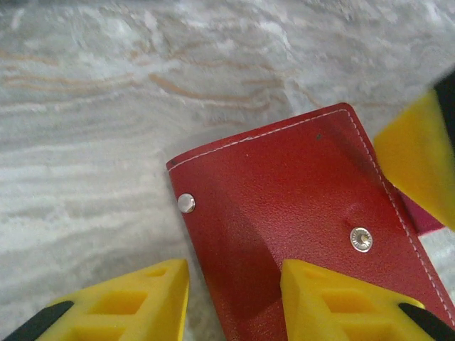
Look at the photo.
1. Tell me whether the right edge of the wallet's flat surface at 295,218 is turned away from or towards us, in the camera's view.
Away from us
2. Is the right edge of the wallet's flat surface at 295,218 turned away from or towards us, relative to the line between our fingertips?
Away from us
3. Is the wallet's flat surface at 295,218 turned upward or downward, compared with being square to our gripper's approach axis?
Upward
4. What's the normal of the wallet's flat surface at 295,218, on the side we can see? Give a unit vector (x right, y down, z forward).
[0.15, -0.23, -0.96]
